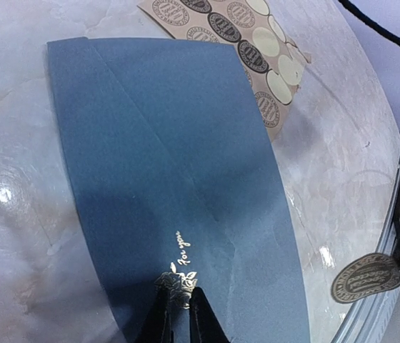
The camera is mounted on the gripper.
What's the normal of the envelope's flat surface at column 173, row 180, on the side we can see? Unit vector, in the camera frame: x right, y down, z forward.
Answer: [0.53, -0.19, -0.83]
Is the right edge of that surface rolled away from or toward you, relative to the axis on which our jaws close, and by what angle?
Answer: Away by 27 degrees.
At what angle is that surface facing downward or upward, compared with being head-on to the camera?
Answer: Up by 10 degrees.
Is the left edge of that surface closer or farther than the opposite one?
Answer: Closer.
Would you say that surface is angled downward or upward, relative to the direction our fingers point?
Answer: Up.
